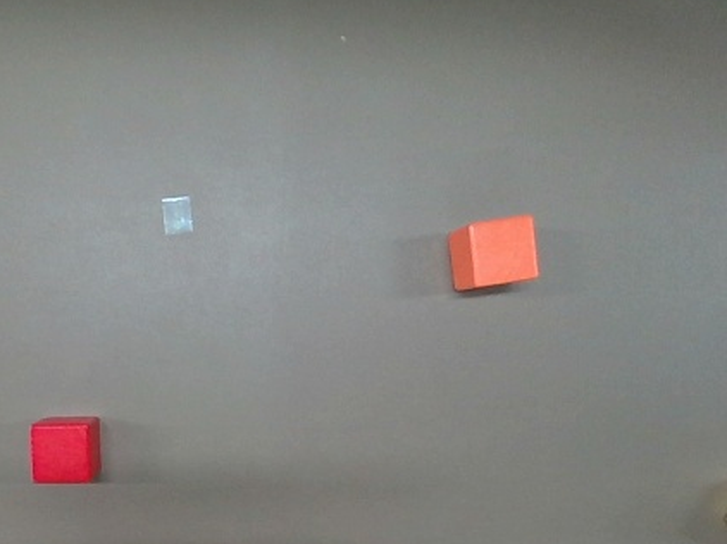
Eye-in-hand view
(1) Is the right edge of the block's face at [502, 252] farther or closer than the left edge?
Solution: farther
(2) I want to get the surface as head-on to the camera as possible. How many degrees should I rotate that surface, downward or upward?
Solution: turn it down by 4°
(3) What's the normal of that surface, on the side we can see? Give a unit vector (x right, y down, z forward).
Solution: x=0.22, y=-0.05, z=-0.97
